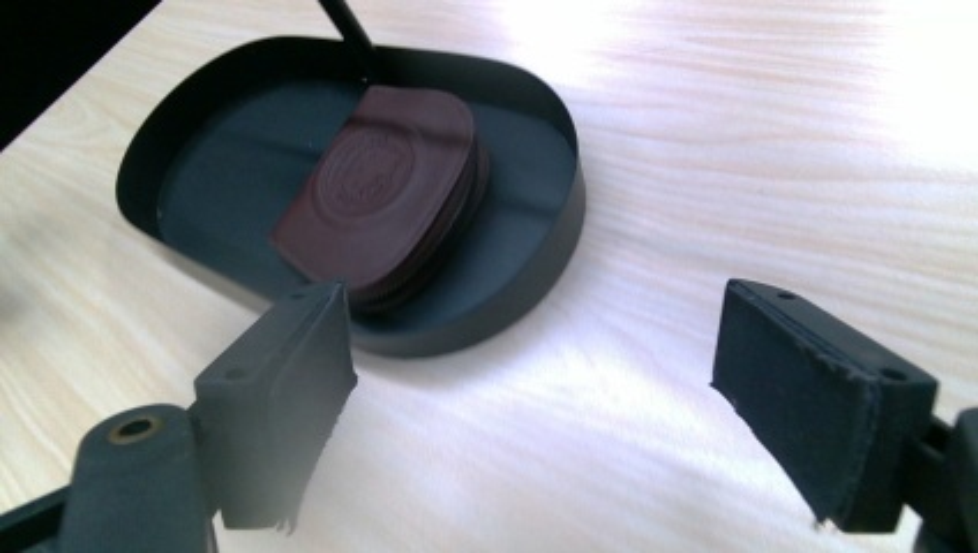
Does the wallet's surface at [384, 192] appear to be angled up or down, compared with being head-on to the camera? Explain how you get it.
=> Normal (right, down, forward): [-0.31, -0.39, -0.87]
Result: Up
